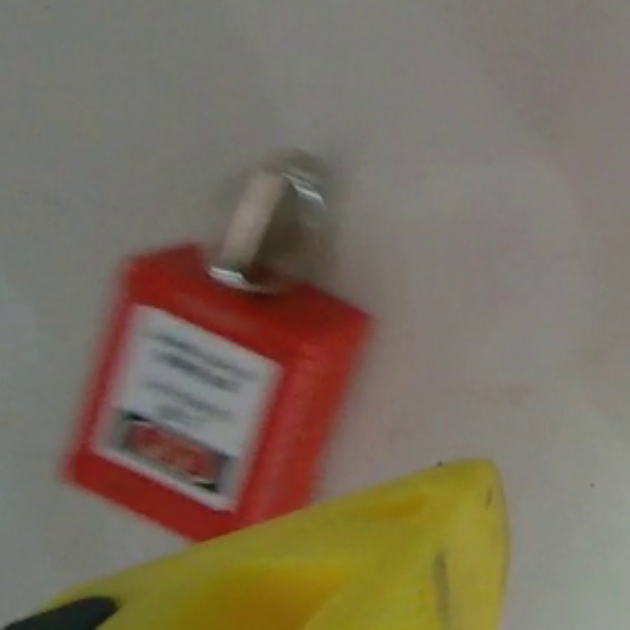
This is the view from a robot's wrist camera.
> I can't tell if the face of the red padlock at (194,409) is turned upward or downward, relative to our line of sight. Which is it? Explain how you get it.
Normal (right, down, forward): [-0.51, 0.24, -0.83]
Result: Downward.
